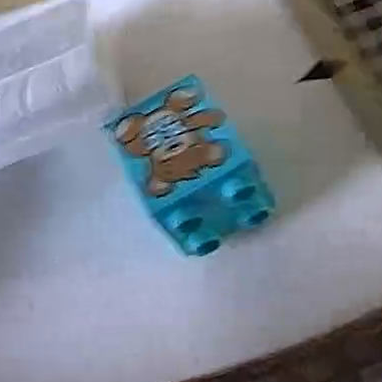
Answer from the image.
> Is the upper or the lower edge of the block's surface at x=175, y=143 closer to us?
Lower.
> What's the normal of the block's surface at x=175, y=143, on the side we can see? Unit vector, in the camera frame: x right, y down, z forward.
x=-0.31, y=-0.46, z=-0.84
